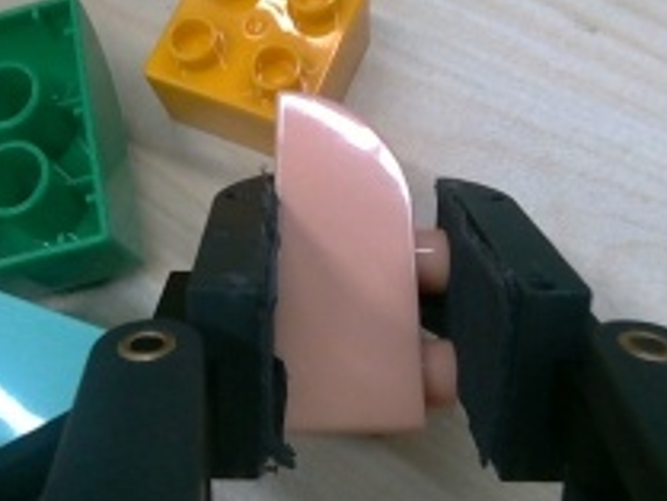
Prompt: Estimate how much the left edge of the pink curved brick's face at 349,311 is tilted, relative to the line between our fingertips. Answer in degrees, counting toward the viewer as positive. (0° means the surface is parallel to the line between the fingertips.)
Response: -2

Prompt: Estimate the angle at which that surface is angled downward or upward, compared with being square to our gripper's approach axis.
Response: Upward by 39°

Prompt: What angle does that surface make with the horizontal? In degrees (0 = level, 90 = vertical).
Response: 4°

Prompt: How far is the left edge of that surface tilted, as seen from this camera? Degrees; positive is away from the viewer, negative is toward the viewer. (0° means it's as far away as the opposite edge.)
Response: -2

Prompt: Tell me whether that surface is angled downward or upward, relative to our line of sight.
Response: Upward

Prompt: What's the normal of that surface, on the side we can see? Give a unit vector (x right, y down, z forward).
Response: (0.01, -0.27, -0.96)

